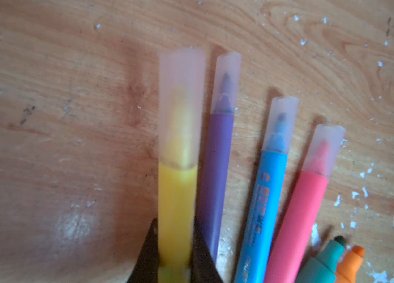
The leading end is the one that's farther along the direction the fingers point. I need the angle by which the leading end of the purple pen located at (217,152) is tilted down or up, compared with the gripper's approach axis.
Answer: 60 degrees up
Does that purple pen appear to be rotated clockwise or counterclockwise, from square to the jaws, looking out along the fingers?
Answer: clockwise
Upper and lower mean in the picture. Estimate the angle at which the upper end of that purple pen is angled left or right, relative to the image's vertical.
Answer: 8 degrees right
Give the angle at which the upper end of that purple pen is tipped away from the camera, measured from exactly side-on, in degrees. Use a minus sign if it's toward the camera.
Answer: 1
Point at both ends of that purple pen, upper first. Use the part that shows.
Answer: (231,52) and (203,258)
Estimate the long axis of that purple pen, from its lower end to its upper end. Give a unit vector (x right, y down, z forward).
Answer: (0.15, -0.99, 0.06)
